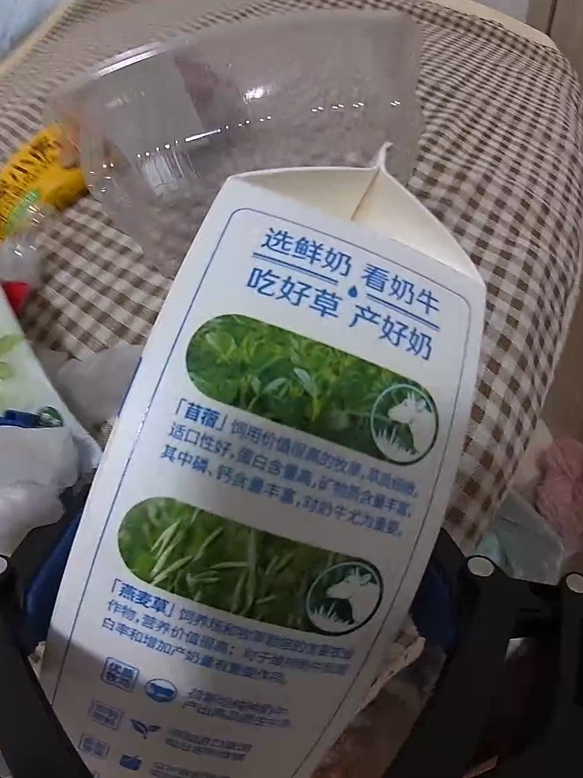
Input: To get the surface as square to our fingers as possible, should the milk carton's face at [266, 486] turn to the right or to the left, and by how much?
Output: Turn it right by 2°.
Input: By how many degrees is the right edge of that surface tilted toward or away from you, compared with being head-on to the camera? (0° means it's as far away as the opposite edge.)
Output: Away by 4°.
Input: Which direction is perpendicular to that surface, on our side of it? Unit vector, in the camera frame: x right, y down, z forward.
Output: [0.14, -0.22, -0.97]
